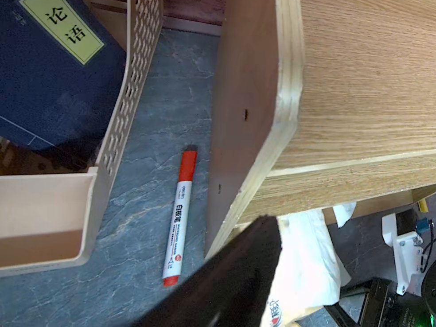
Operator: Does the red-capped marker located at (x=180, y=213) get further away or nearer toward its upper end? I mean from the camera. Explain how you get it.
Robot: Ends: upper (x=189, y=150); lower (x=169, y=286)
Axis, lower to upper (right, down, forward): x=0.01, y=-0.95, z=0.31
Result: further away
